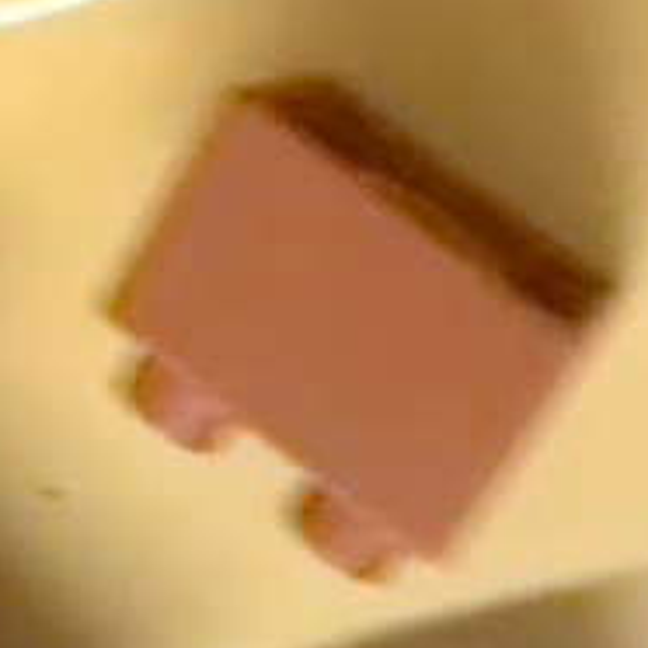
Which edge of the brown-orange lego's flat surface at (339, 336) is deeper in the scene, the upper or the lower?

lower

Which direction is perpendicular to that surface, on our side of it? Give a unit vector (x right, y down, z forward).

[-0.17, 0.13, -0.98]

